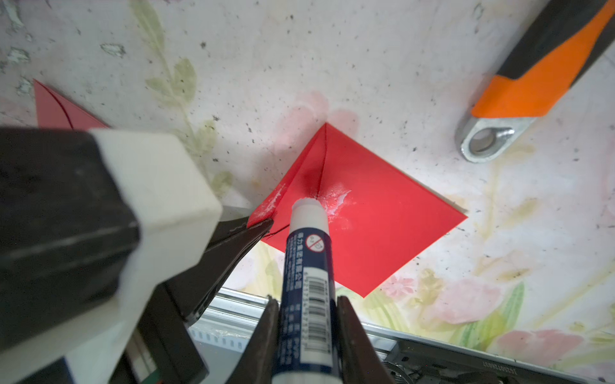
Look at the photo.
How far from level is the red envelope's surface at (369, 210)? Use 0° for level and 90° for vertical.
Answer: 0°
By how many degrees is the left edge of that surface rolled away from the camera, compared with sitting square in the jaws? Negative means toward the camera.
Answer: 8
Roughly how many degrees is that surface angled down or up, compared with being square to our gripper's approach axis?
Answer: down by 6°
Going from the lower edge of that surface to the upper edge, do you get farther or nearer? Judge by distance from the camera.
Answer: nearer
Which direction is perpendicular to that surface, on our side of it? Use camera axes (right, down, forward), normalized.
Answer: [-0.13, 0.54, -0.83]
